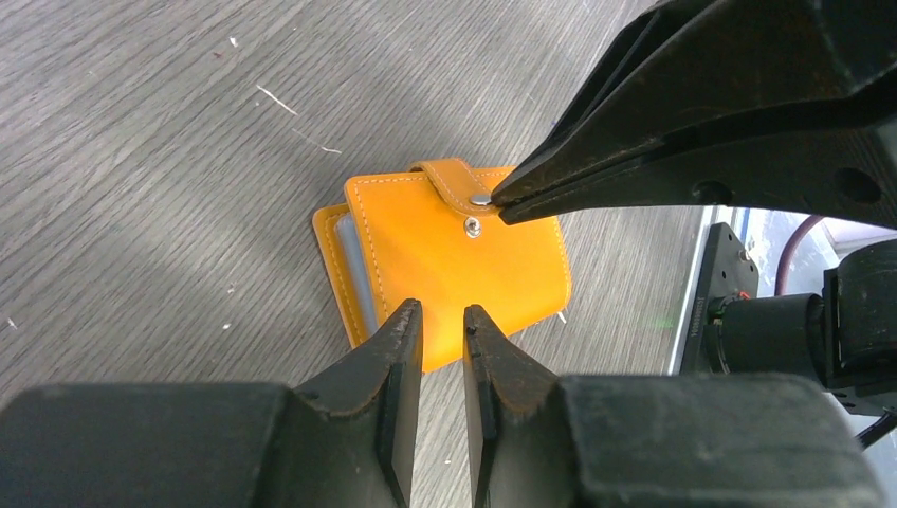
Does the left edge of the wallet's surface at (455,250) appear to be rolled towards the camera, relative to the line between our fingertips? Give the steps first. Normal (right, down, forward): [0.51, -0.23, -0.83]
Line between the fingertips: [1.00, 0.00, 0.00]
Result: Yep
